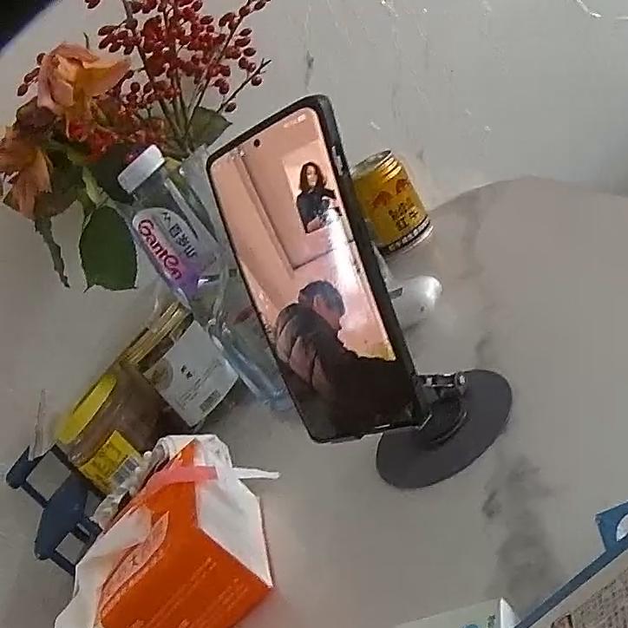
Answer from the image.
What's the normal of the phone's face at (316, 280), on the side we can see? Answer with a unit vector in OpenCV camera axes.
x=-0.54, y=0.36, z=-0.76
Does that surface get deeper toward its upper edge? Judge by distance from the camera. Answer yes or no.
No.
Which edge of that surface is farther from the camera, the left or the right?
The left edge.
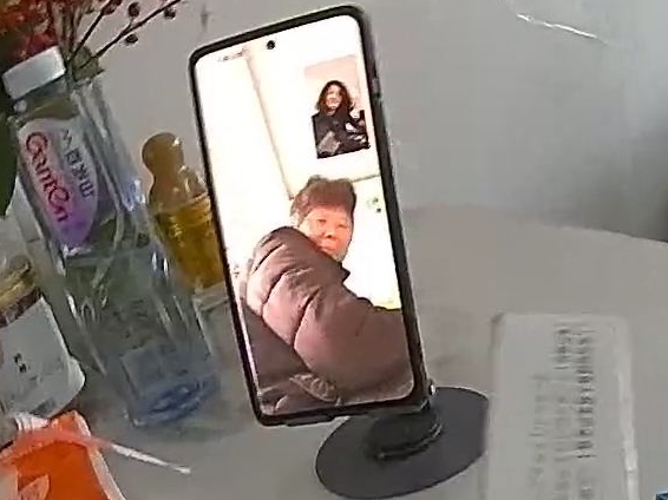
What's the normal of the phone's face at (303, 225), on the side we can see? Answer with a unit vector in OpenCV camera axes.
x=-0.32, y=0.11, z=-0.94
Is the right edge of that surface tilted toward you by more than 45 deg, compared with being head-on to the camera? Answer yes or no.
No.
